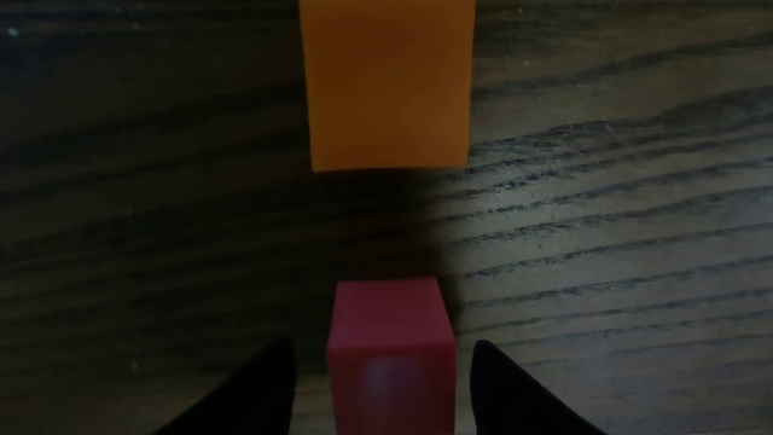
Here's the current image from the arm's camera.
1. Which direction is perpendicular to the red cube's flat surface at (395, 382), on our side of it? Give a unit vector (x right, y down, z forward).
[0.05, 0.21, -0.98]
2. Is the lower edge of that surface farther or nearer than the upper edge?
Farther.
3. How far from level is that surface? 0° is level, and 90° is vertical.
7 deg.
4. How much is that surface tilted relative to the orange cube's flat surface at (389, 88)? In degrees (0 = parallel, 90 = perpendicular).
9 deg.
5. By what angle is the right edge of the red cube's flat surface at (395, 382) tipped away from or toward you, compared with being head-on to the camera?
5 deg away.
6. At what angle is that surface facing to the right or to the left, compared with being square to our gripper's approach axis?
6 deg right.
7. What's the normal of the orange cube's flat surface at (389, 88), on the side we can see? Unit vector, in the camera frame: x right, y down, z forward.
[0.06, 0.36, -0.93]
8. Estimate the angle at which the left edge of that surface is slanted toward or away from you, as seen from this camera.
4 deg toward.
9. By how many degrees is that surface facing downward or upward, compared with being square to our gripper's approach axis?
6 deg up.
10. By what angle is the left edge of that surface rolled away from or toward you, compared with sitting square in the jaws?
6 deg toward.
